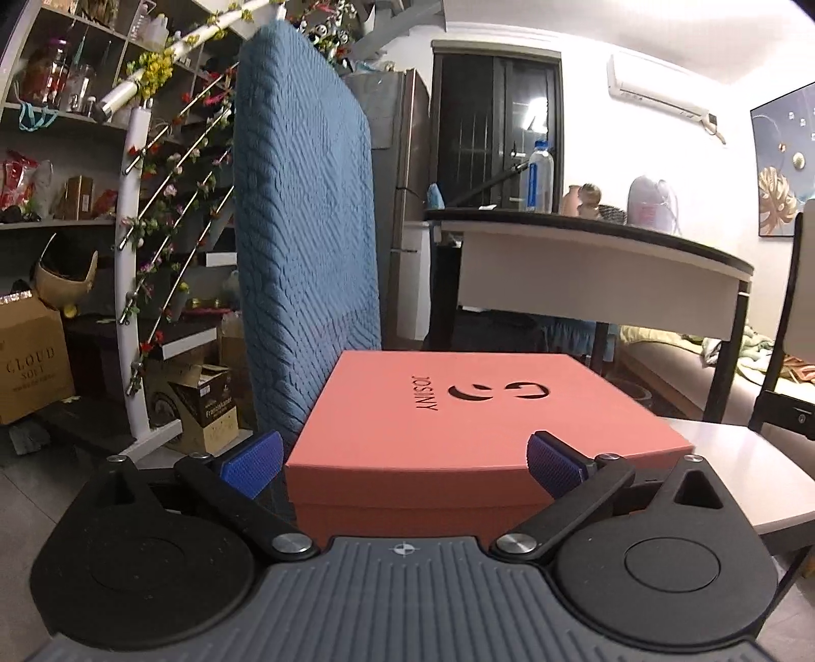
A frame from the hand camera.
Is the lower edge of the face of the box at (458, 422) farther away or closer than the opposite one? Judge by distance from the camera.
closer
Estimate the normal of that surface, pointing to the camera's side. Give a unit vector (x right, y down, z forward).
(0.03, -0.98, -0.21)
